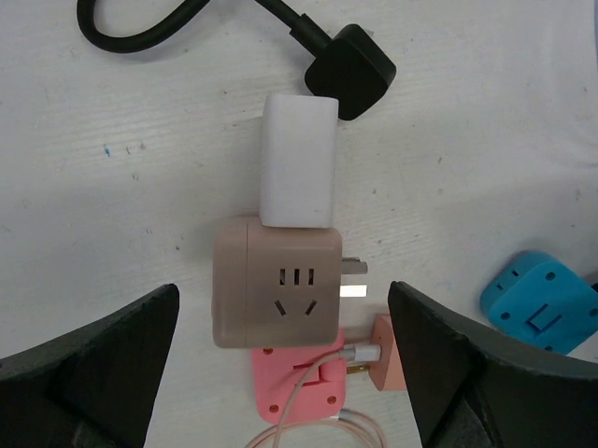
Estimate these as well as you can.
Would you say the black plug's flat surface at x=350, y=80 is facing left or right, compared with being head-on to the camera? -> Left
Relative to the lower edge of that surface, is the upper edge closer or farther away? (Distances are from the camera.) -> Closer
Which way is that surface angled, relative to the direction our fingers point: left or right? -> Left
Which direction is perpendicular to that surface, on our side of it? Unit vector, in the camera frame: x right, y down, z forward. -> x=-0.39, y=0.68, z=-0.62
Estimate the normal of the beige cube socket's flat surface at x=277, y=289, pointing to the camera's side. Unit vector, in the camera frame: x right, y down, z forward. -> x=0.11, y=0.14, z=-0.98
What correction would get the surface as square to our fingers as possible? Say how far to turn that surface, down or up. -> Turn it down by 40°
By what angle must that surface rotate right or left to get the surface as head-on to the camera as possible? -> Turn it left by 3°
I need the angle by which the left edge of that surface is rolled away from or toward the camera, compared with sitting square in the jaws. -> Toward by 7°
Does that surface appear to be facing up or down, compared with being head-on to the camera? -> Down
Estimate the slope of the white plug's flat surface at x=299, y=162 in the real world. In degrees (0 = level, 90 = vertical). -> 4°
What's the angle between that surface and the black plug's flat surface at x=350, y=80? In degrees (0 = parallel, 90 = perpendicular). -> 49°
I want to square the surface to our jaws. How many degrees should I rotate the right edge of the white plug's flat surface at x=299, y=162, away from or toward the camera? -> Turn it toward the camera by 7°
